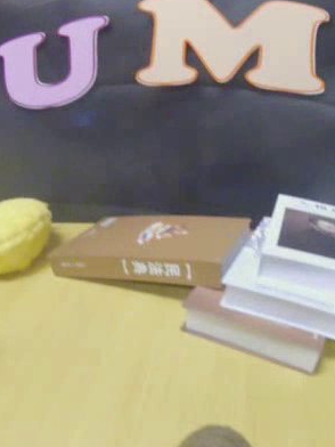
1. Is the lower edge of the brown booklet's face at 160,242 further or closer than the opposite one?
closer
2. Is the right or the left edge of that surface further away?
left
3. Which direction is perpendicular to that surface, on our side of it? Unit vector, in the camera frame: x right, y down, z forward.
x=-0.13, y=-0.93, z=-0.35
